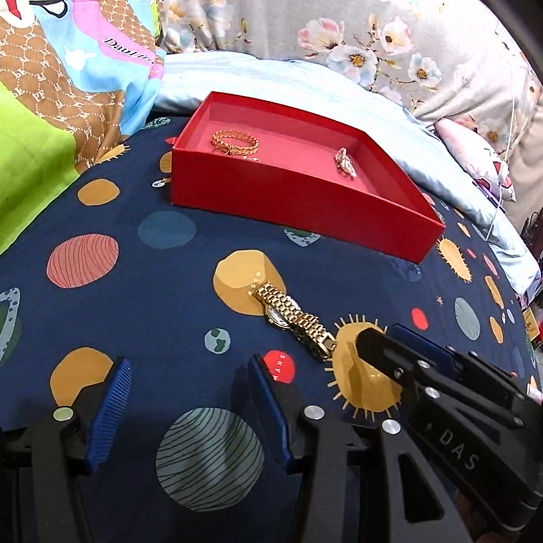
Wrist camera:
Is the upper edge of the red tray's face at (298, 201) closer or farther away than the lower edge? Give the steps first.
Normal (right, down, forward): [0.01, 0.75, -0.67]
Result: closer
